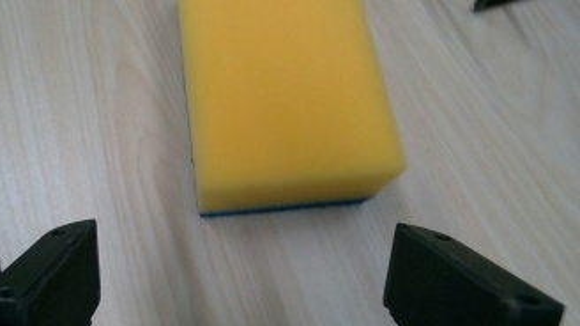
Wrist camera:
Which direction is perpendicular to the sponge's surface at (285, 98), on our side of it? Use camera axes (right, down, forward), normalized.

(0.22, -0.38, -0.90)

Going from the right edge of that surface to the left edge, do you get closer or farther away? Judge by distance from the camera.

Closer.

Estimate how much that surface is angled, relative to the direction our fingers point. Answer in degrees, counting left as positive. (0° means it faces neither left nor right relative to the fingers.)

0

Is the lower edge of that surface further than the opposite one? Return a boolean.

False

